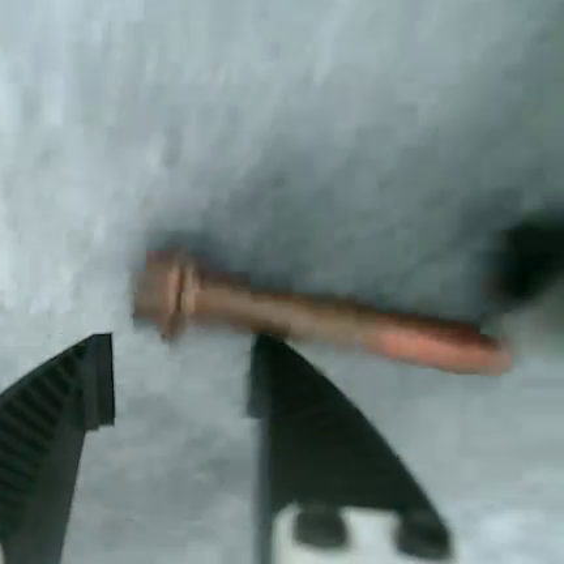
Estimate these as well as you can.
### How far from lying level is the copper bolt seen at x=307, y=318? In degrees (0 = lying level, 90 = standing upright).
1 deg

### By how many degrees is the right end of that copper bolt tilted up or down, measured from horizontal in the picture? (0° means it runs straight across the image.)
10 deg down

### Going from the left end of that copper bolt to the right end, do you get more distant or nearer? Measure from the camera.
More distant

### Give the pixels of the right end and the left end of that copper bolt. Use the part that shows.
x=511, y=356 and x=137, y=287

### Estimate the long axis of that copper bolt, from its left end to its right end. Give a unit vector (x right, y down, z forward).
[0.97, 0.17, 0.19]

